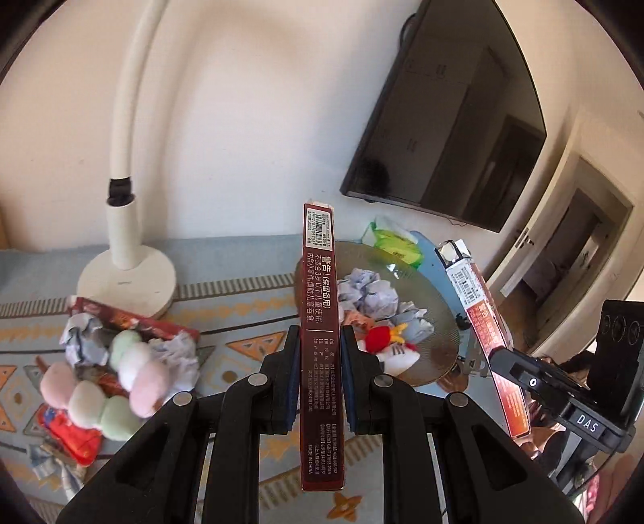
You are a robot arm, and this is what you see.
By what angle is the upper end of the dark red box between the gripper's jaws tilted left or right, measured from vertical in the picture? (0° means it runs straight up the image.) Left by 1°
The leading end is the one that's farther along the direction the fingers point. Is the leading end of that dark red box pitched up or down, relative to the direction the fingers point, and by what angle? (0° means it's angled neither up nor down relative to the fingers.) Up by 41°
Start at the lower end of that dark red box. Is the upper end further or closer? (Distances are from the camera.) Further
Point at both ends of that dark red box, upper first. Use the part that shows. (318,202) and (321,491)
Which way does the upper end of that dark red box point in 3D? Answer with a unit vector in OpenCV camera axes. [-0.01, -0.82, 0.58]
